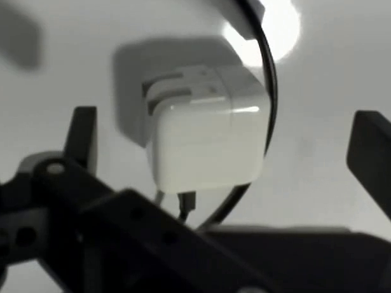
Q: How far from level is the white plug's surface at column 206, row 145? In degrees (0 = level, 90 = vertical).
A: 2 degrees
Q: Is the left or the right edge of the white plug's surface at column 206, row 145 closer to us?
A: left
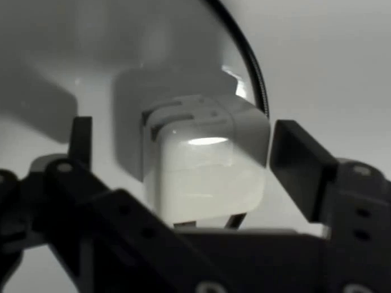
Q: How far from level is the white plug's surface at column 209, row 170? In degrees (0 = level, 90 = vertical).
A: 3 degrees
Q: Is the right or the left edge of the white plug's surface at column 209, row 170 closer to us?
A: left
